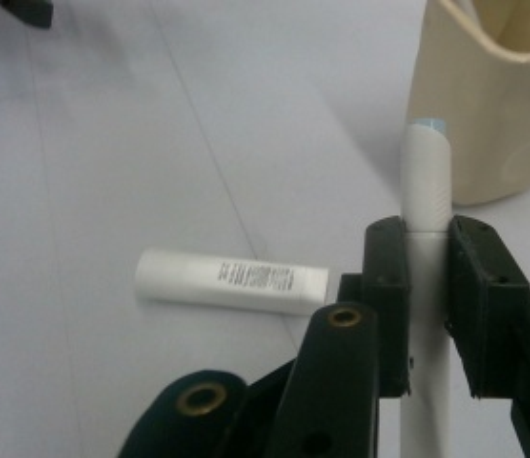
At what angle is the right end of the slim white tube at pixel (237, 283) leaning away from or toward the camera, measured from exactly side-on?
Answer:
Toward by 16°
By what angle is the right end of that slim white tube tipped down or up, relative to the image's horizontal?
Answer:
Down by 7°
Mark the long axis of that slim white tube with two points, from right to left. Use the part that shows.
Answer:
(326, 293) and (136, 271)
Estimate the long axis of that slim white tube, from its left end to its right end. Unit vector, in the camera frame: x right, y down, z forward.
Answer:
x=0.97, y=0.12, z=-0.22
